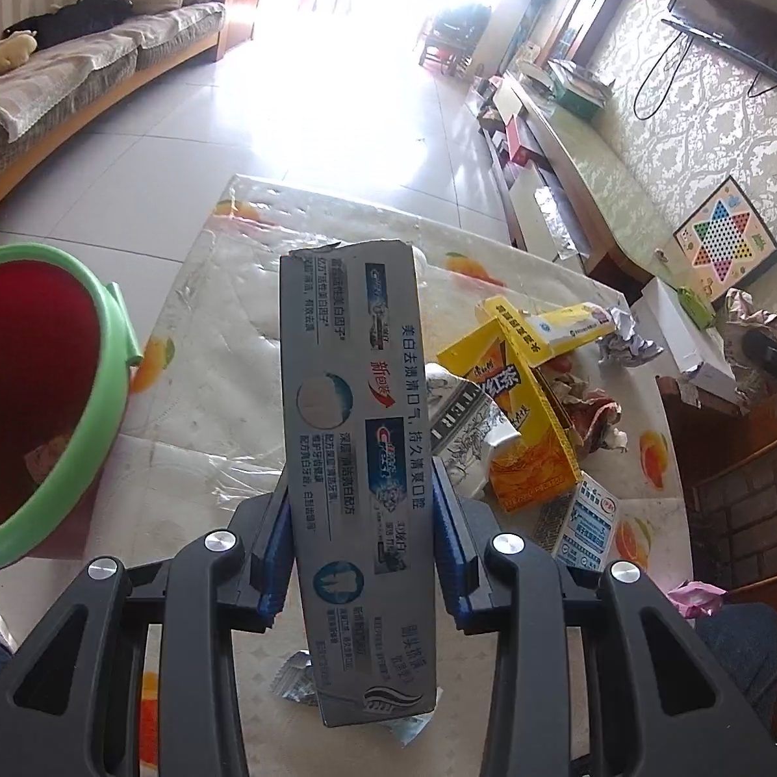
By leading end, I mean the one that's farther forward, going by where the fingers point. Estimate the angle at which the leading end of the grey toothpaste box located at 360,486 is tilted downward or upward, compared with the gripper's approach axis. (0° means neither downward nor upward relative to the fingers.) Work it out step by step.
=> Ends: upper 344,242; lower 378,725
Axis, lower to upper (right, down, forward): (-0.07, -1.00, 0.03)
Fingers: (-0.07, -0.31, 0.95)
Result: up by 70°
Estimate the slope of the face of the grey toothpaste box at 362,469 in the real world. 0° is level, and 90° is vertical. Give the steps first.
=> Normal (right, down, forward): (0.17, -0.04, -0.98)
Up: (0.31, -0.47, -0.83)
Result: 28°
